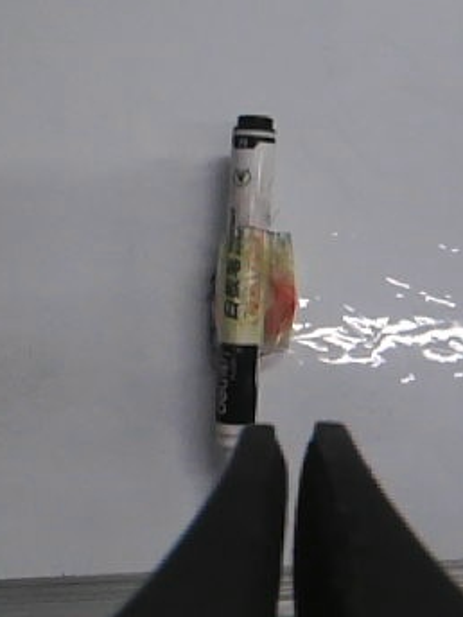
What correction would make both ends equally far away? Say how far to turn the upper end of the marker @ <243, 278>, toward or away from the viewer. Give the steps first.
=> Ends: upper <252, 115>; lower <234, 446>
Axis, lower to upper (right, down, forward): [0.05, -0.99, -0.11]
Result: turn it away from the viewer by 4 deg
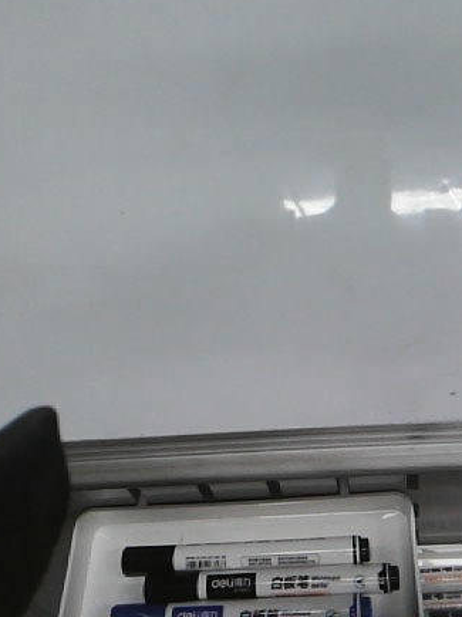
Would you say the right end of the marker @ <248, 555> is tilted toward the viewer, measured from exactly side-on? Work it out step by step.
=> Ends: right <369, 549>; left <121, 561>
Axis, left to right (right, down, forward): [0.98, -0.06, -0.21]
Result: yes
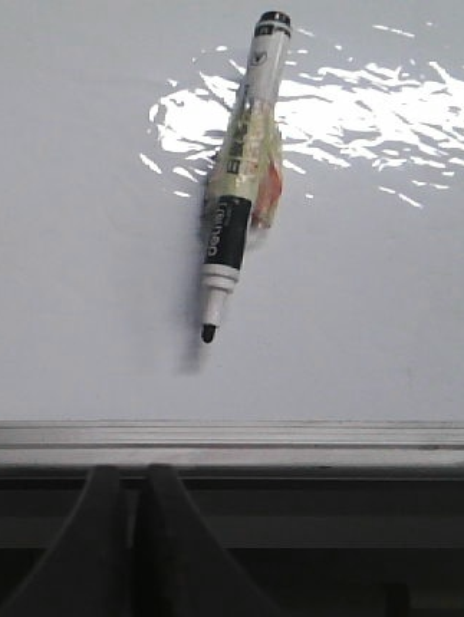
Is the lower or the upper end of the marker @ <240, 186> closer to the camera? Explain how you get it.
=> Ends: lower <206, 342>; upper <277, 11>
Axis, upper to lower (right, down, forward): [-0.19, 0.96, -0.22]
Result: lower
